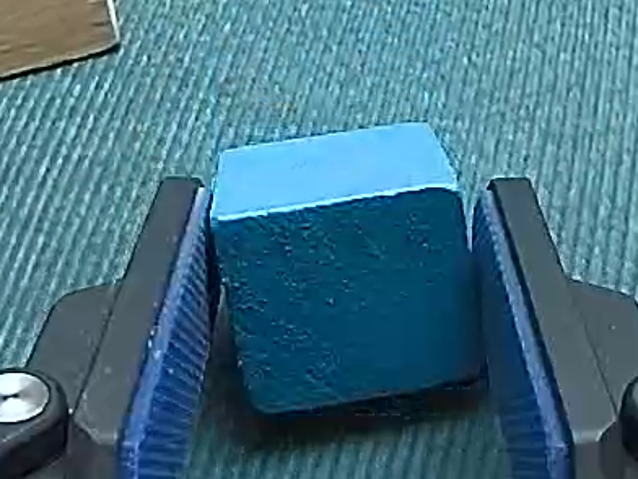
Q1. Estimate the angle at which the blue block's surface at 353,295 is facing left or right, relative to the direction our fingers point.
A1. Right by 6°

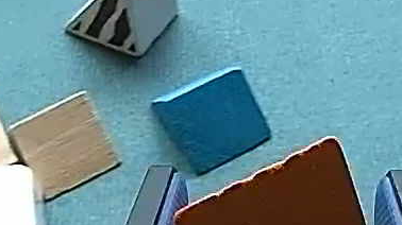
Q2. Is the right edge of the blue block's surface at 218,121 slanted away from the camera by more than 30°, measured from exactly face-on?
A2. No

